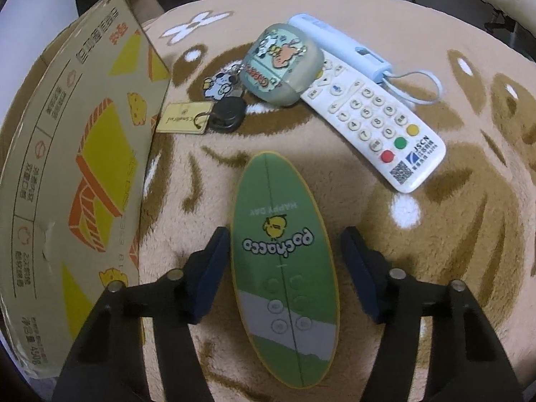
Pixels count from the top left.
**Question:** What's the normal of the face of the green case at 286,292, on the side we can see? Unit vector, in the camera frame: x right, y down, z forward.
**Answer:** [-0.17, -0.25, -0.95]

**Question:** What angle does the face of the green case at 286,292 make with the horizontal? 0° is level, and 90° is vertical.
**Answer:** 2 degrees

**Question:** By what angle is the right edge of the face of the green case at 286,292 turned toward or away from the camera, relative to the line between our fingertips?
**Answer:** 5 degrees toward

